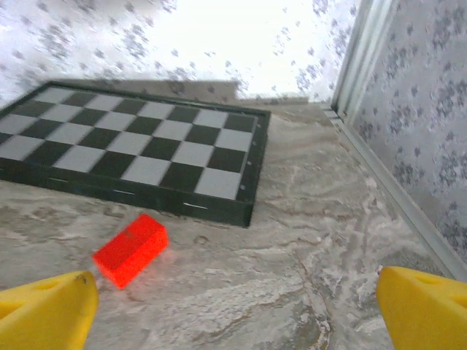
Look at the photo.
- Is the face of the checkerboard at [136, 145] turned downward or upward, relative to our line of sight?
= Up.
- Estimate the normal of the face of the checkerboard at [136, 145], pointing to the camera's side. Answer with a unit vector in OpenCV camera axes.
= [0.05, -0.73, -0.68]
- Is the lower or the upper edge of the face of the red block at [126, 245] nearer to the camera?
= Lower.
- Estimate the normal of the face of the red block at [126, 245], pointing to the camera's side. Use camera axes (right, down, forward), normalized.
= [0.05, -0.72, -0.69]
